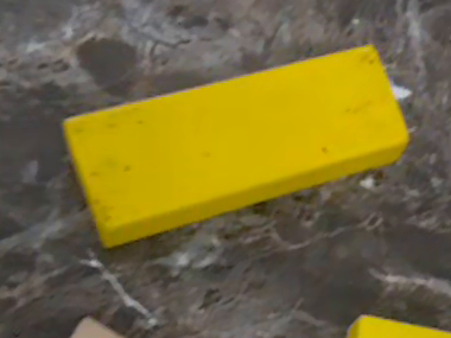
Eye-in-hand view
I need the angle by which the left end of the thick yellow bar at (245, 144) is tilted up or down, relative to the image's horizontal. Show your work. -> Ends: left (85, 195); right (399, 94)
Result: down by 18 degrees
